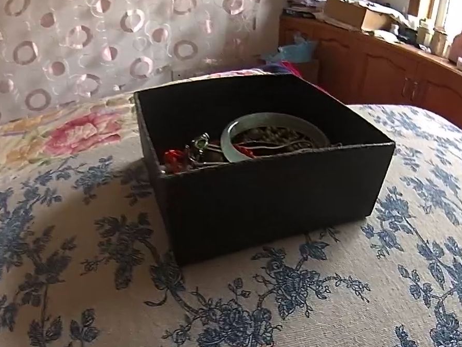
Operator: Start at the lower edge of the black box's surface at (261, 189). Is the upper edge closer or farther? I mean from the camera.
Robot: Closer.
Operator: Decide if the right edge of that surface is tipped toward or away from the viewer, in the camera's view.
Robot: Away.
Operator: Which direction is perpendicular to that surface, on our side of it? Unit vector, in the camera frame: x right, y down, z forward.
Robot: (0.34, 0.53, -0.78)
